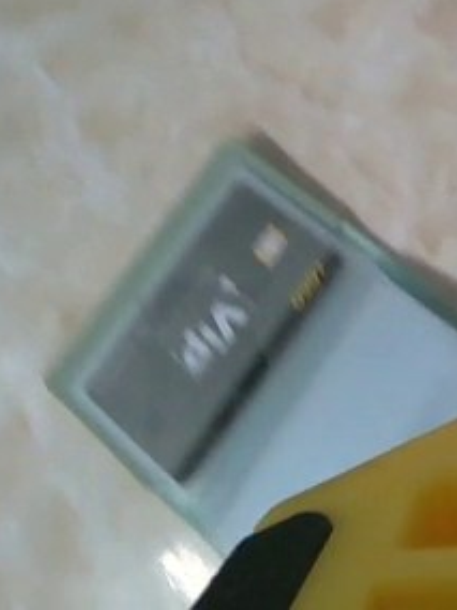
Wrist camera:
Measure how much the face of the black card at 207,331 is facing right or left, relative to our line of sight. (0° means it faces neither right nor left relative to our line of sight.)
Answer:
36 degrees left
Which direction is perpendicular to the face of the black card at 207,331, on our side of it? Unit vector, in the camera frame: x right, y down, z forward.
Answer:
(-0.57, -0.15, -0.81)
